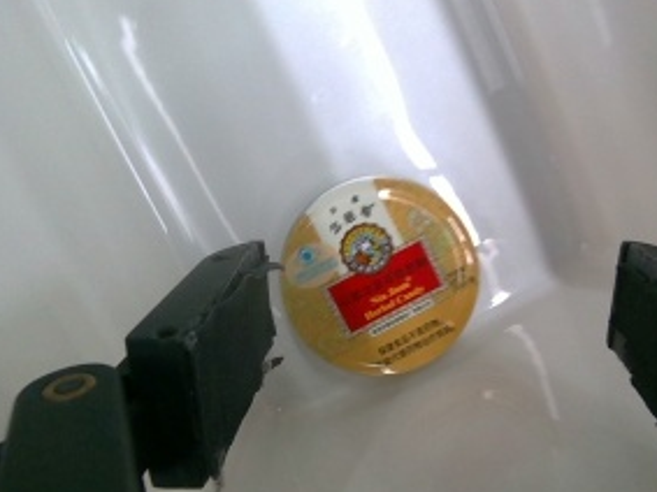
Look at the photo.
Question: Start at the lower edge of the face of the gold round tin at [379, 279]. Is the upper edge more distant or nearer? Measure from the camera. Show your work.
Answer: Normal (right, down, forward): (-0.03, 0.11, -0.99)
Result: Nearer.

